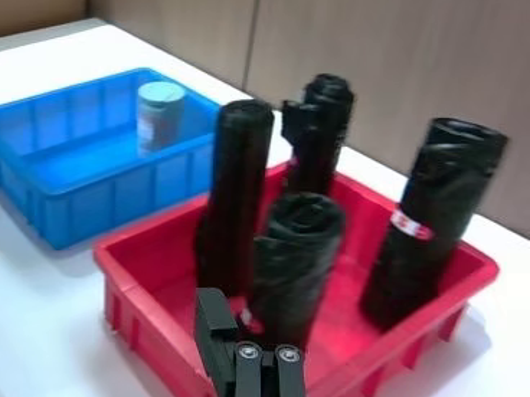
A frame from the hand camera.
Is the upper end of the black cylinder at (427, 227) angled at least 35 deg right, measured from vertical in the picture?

no

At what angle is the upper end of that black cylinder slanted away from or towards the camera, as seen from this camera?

towards by 27 deg

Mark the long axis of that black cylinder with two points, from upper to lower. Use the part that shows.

(473, 123) and (382, 327)

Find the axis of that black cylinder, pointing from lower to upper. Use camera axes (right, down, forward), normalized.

(0.24, -0.84, -0.48)

